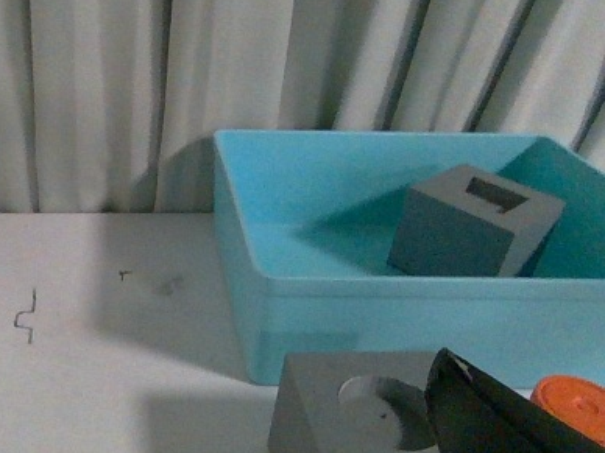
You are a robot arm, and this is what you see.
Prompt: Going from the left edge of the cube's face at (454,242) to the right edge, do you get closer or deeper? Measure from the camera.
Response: closer

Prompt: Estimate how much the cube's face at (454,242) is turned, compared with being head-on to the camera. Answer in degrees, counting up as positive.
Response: -19

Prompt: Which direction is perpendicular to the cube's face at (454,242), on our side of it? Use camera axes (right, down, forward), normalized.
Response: [-0.67, 0.26, -0.69]

